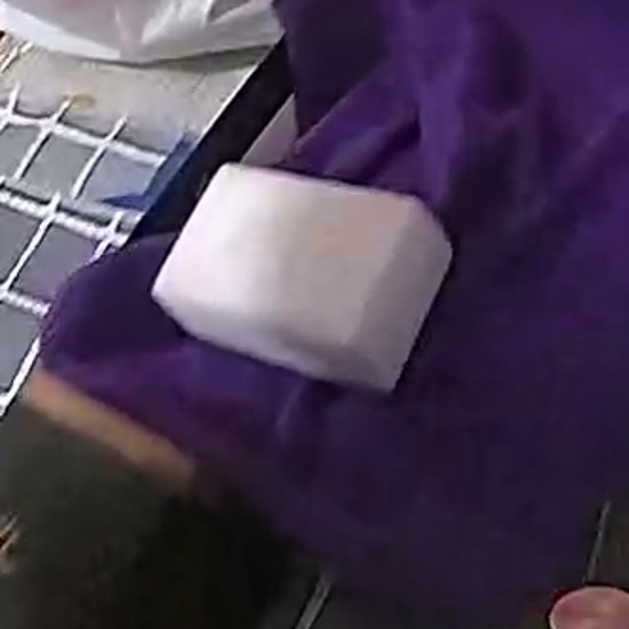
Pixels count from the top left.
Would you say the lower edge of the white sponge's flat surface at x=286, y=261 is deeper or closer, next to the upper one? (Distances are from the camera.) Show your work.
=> Normal (right, down, forward): (-0.49, -0.42, -0.76)
Result: closer
